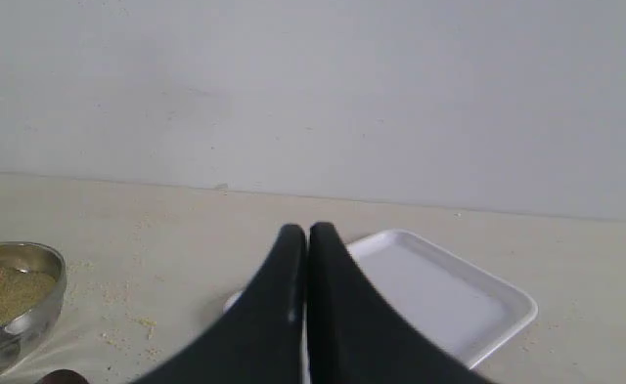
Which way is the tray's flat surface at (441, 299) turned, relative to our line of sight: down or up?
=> Up
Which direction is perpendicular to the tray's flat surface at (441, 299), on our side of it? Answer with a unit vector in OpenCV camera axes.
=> (0.02, -0.91, -0.42)
